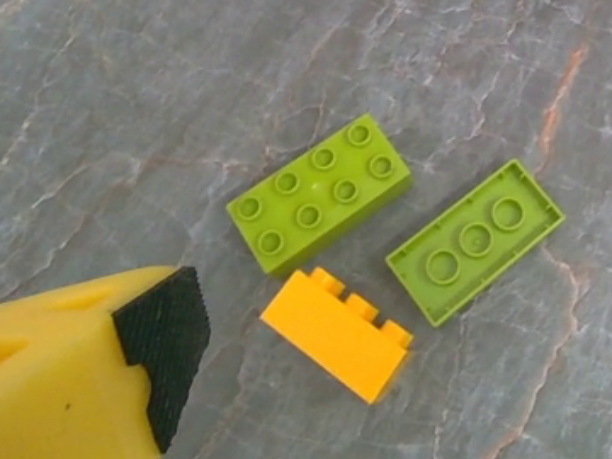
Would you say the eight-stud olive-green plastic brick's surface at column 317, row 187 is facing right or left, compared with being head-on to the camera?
left

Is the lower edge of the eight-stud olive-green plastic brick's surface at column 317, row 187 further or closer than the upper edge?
closer

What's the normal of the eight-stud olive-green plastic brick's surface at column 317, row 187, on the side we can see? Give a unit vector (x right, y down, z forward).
[-0.22, -0.18, -0.96]

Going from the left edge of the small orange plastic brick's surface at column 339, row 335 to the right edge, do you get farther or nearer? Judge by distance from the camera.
nearer

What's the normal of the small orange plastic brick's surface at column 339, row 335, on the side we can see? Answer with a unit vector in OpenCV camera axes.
[-0.25, -0.16, -0.95]

